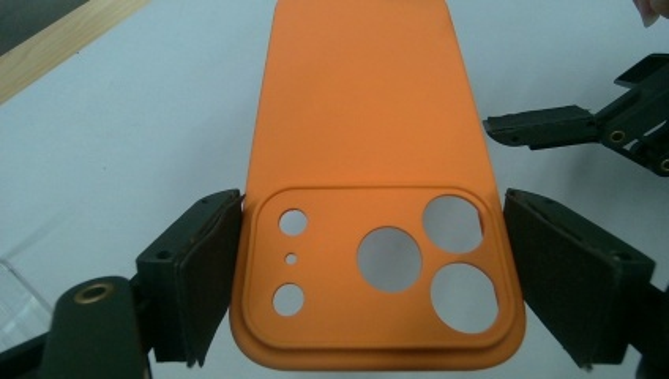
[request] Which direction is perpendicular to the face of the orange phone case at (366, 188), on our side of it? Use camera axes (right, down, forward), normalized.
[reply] [0.00, -0.49, -0.87]
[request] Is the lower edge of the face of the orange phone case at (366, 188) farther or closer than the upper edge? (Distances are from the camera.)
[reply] Closer
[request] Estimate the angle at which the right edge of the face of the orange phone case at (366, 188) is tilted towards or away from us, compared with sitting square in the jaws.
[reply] 0 deg
